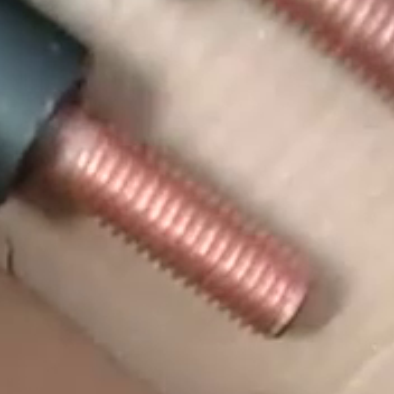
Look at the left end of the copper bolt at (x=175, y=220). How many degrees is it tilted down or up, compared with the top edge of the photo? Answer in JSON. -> {"direction": "up", "degrees": 35}
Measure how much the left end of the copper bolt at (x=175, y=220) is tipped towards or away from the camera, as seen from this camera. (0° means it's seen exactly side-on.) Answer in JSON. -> {"direction": "towards", "degrees": 7}
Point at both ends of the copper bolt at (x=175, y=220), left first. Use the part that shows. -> (x=46, y=129) and (x=300, y=308)
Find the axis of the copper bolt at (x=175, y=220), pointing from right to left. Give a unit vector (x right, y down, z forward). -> (-0.82, -0.56, -0.12)
